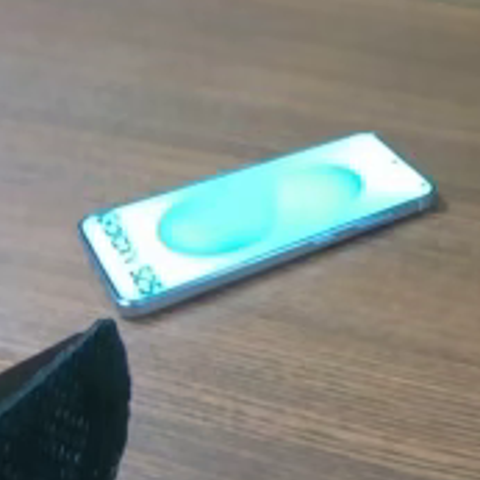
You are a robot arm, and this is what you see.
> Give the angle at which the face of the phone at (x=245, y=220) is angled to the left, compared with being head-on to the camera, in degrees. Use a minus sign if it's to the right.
9
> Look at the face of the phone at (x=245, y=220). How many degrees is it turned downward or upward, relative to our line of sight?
53 degrees up
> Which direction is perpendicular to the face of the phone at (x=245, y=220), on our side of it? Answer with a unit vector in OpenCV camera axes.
[-0.09, -0.79, -0.61]
